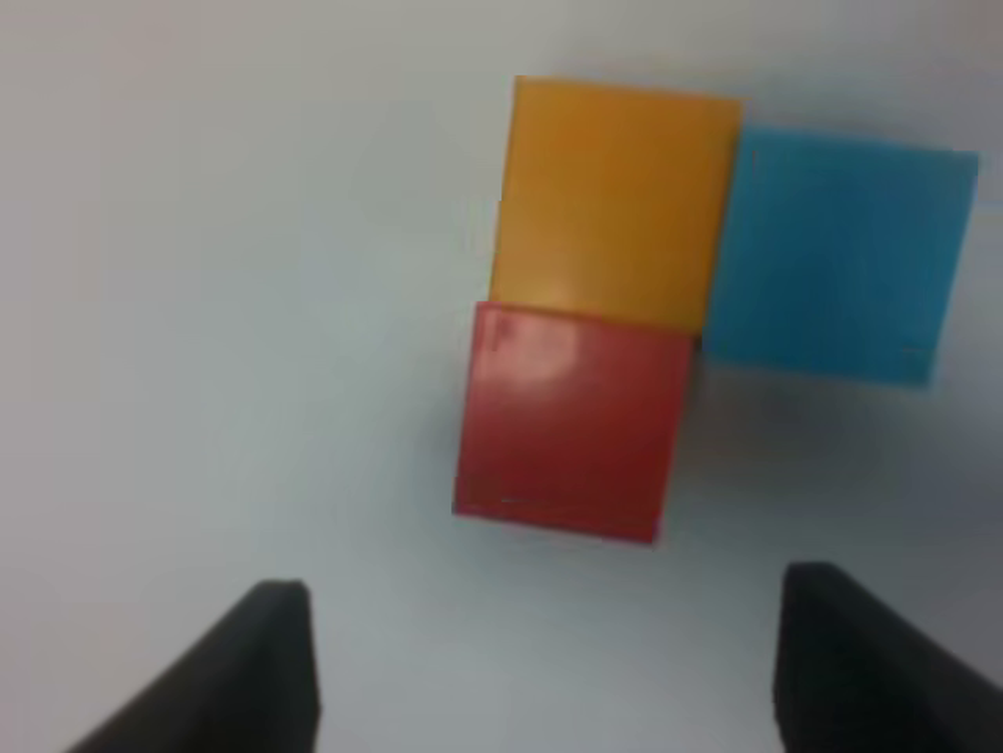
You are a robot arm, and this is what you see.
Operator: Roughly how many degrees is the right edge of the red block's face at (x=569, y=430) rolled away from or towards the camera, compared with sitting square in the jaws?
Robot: towards by 9°
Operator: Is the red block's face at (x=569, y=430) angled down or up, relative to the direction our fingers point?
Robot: up
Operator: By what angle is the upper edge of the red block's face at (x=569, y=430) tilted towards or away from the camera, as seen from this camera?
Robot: towards by 10°
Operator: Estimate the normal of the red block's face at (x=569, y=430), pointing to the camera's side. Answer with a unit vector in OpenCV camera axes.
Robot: [-0.12, 0.12, -0.99]
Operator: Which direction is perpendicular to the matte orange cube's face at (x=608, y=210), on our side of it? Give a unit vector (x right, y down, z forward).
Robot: [-0.13, 0.11, -0.99]
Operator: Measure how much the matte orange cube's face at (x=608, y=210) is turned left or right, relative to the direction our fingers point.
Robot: left by 9°
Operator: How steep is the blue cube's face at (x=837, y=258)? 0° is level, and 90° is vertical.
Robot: 2°
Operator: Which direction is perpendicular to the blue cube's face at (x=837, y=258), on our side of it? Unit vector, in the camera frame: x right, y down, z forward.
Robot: [-0.10, 0.13, -0.99]
